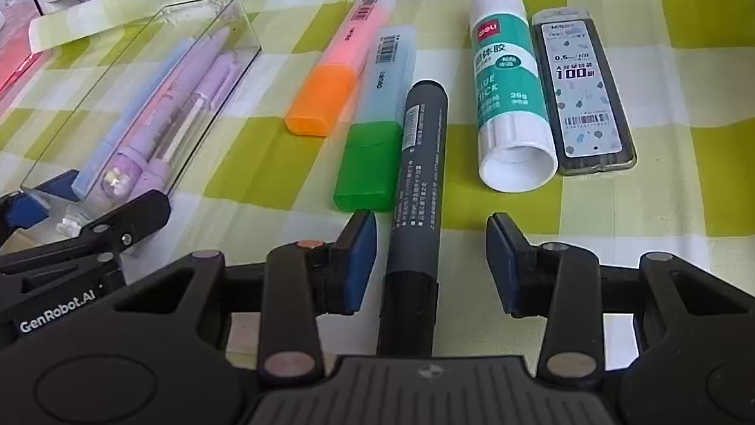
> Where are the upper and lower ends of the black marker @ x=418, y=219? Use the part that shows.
x=426, y=80 and x=410, y=358
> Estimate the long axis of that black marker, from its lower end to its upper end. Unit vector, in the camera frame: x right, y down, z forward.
x=0.11, y=-0.74, z=0.67
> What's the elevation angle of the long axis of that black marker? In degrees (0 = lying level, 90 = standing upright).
9°.
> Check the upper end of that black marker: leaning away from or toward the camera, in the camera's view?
Away.
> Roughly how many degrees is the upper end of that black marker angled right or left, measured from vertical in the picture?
3° right.
